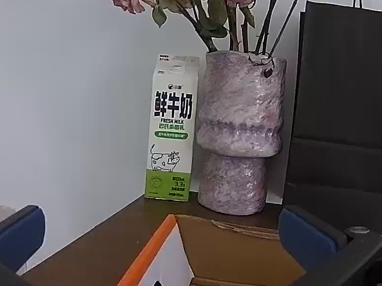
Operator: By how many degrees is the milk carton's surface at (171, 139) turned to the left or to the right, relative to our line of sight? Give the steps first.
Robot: Normal (right, down, forward): (-0.04, 0.15, -0.99)
Result: Left by 5°.
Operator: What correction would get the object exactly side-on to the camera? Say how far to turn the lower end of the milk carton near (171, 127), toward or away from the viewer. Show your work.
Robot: Ends: lower (166, 199); upper (176, 55)
Axis, upper to lower (right, down, forward): (-0.08, 0.99, 0.14)
Result: Turn it toward the viewer by 6°.
